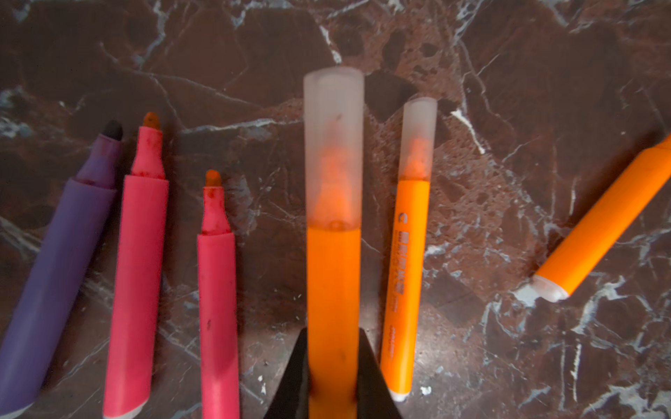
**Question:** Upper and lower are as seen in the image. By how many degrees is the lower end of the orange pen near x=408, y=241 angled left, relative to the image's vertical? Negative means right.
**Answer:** 5

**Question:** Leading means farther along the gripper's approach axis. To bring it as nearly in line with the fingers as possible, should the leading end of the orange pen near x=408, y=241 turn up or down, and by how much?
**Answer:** Turn it down by 64 degrees.

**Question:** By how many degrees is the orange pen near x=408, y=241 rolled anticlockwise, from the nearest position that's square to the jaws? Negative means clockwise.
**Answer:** -6

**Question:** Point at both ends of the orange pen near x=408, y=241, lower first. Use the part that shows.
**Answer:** x=394, y=400 and x=421, y=97

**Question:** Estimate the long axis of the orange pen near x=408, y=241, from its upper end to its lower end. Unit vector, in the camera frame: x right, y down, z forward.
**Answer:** x=-0.09, y=1.00, z=0.02

